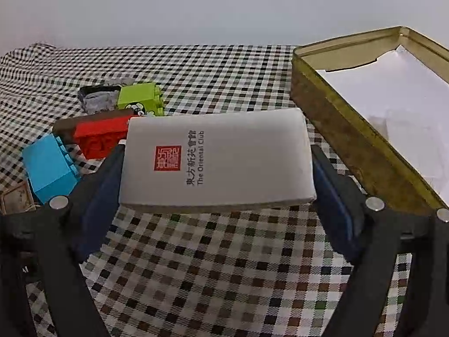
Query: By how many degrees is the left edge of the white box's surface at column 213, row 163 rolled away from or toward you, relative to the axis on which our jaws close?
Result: 7° away
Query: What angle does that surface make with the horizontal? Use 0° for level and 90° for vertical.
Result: 21°
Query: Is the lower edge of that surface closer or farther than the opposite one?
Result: closer
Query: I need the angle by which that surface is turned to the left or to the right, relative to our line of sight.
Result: 7° left
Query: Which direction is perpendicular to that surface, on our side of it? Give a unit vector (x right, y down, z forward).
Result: (-0.08, -0.30, -0.95)
